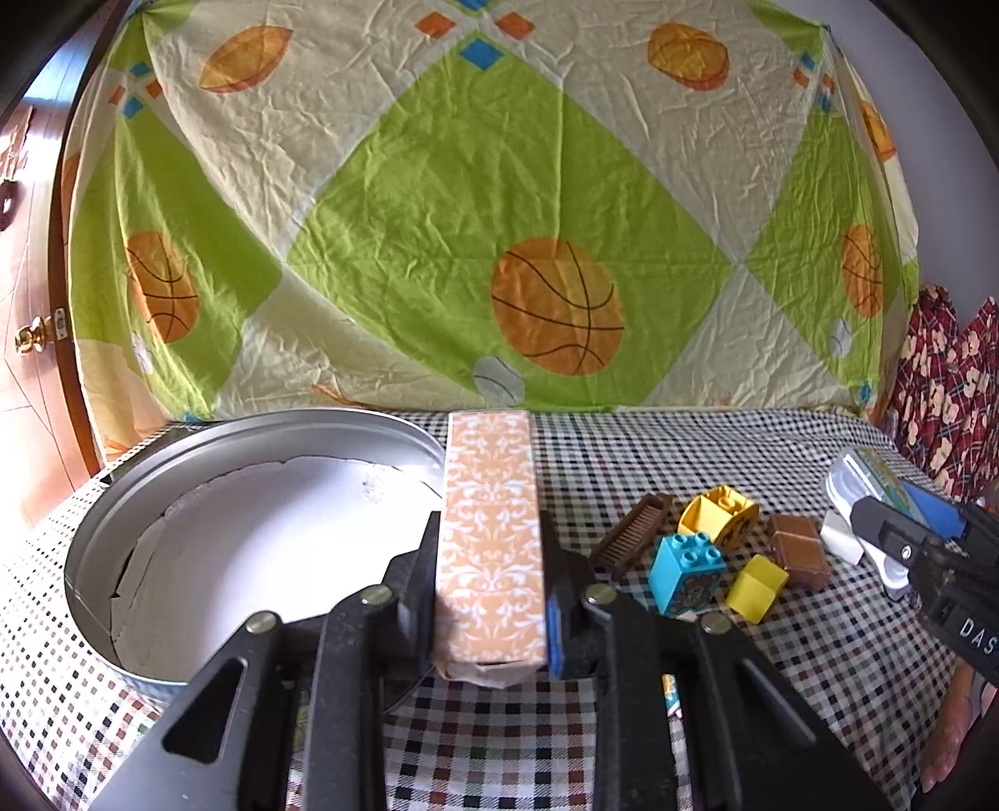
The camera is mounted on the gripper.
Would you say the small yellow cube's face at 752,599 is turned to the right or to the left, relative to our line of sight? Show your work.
Normal (right, down, forward): (-0.86, 0.10, -0.50)
Result: to the left

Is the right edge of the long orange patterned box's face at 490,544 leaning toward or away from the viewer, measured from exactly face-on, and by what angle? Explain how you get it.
Normal (right, down, forward): (-0.05, -0.72, -0.69)
Result: toward the viewer by 4°

